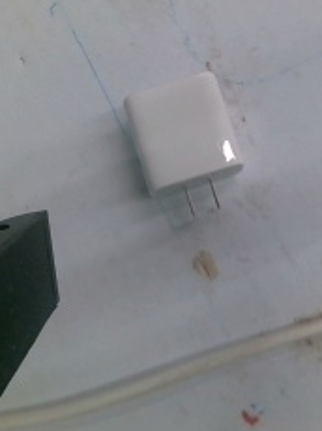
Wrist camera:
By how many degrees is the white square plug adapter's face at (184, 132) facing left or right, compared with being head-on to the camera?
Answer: 3 degrees left
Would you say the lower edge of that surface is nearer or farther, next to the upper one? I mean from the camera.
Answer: Nearer
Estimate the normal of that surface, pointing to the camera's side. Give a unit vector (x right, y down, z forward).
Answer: x=-0.11, y=-0.10, z=-0.99
